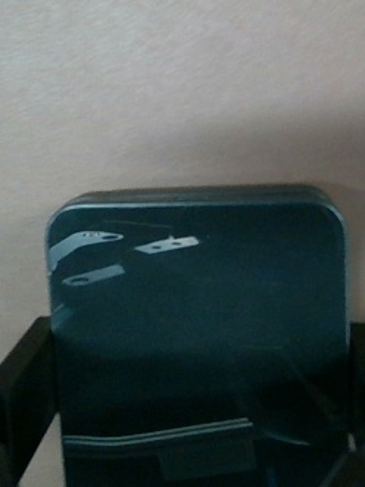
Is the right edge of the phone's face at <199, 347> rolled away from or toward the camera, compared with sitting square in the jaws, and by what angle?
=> Toward by 2 deg
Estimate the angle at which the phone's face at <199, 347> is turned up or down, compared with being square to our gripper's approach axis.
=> Up by 6 deg
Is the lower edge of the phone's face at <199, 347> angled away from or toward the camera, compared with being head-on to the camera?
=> Away
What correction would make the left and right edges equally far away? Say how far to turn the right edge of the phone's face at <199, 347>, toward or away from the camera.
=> Turn it away from the camera by 6 deg
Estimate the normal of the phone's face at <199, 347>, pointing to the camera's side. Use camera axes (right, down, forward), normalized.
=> x=-0.13, y=0.20, z=-0.97
